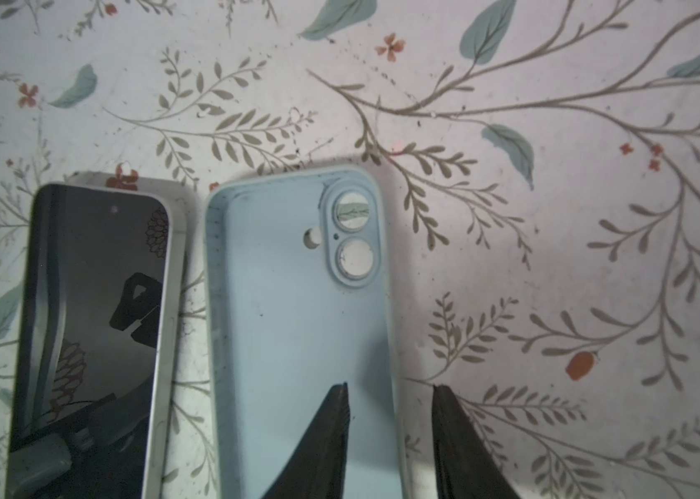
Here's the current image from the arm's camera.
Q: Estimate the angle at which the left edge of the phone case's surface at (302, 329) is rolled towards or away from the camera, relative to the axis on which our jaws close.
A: Away from the camera by 8 degrees.
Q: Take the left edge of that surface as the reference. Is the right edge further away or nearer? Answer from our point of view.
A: Nearer.
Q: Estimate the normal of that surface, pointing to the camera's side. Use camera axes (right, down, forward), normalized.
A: x=-0.27, y=-0.01, z=-0.96
